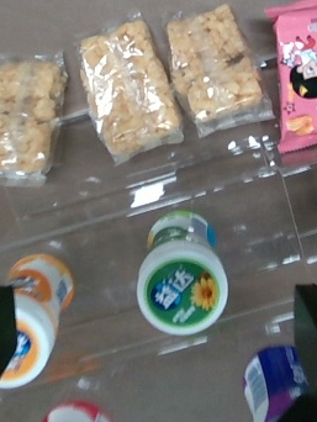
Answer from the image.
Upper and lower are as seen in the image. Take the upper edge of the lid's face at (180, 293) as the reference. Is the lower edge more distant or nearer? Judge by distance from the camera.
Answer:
more distant
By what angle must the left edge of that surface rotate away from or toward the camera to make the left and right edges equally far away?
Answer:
0°
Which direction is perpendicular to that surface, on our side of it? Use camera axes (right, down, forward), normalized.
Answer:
[-0.05, 0.27, -0.96]
